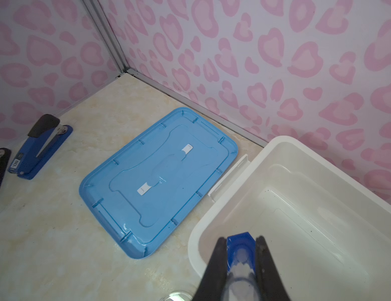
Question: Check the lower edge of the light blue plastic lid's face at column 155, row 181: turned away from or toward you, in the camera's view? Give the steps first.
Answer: Normal (right, down, forward): x=-0.15, y=-0.52, z=-0.84
Result: toward

